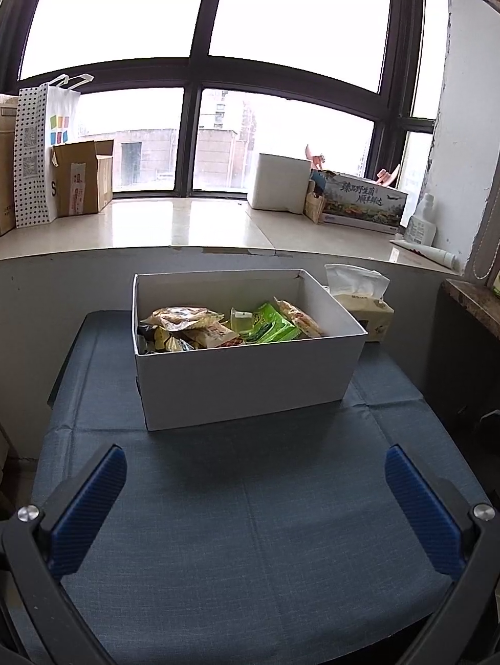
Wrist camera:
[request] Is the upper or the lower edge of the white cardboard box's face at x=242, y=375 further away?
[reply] Lower
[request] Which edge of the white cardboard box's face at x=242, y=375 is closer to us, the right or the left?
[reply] Left
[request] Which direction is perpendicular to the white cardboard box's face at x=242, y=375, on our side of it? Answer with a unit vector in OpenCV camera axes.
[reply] [0.30, 0.55, -0.78]
